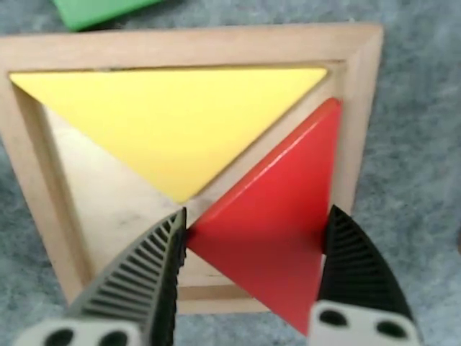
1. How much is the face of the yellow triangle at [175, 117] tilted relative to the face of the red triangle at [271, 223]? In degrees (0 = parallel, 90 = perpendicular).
4 degrees
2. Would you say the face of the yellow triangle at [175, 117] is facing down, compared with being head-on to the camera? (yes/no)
Yes
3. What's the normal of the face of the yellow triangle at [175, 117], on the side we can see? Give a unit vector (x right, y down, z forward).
[0.05, 0.47, -0.88]
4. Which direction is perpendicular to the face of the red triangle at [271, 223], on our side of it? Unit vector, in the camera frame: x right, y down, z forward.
[0.05, 0.40, -0.91]
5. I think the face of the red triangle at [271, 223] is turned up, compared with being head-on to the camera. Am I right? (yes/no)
No
